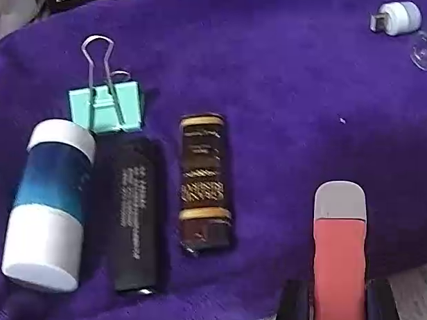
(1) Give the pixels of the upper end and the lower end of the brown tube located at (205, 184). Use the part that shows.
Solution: (203, 114) and (209, 253)
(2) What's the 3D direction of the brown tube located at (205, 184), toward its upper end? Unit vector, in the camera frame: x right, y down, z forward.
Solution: [-0.04, -0.79, 0.61]
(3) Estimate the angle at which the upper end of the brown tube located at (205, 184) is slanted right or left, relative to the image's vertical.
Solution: 2 degrees left
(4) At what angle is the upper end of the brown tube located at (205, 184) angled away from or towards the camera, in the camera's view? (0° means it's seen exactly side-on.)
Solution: 36 degrees away from the camera
